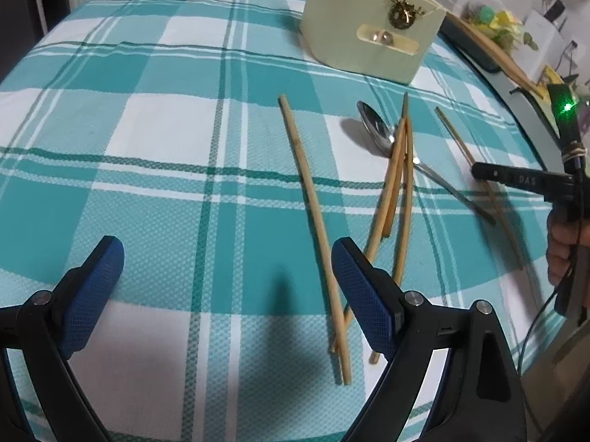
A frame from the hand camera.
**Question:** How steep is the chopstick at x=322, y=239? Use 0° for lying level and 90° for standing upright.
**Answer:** 1°

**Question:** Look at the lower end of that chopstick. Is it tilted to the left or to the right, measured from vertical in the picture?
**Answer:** Right

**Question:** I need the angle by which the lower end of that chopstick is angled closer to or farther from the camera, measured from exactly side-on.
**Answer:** Closer by 28°

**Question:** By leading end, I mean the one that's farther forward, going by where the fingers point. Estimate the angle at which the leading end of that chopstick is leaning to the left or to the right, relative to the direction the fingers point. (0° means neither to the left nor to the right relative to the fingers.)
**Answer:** Left by 4°

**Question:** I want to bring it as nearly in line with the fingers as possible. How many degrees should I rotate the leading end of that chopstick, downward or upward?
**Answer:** Turn it down by 35°

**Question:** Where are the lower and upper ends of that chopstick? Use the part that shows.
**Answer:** x=347, y=384 and x=281, y=94

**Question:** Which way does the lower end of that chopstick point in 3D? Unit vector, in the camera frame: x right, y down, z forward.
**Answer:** (0.19, 0.88, -0.43)

